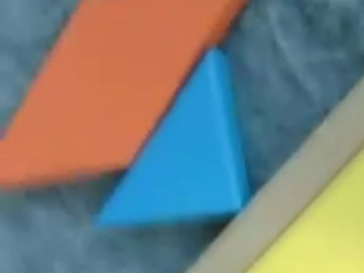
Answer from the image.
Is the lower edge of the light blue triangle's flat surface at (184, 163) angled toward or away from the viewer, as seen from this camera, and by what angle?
Toward by 1°.
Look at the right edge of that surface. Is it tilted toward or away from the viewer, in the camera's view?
Toward.
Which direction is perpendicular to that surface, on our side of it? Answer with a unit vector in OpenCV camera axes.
[-0.39, -0.05, -0.92]
